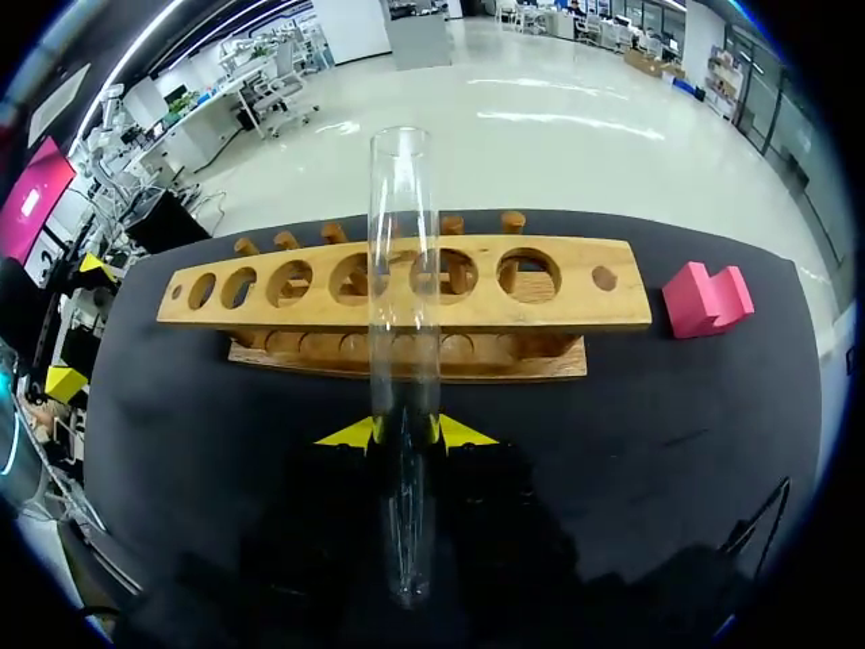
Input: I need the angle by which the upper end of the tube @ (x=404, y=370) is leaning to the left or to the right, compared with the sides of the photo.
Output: Left by 1°.
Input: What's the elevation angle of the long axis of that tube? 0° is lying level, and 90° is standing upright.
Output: 22°.
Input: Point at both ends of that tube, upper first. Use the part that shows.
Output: (x=402, y=127) and (x=412, y=607)
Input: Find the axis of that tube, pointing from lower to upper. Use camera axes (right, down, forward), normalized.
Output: (-0.02, -1.00, 0.03)
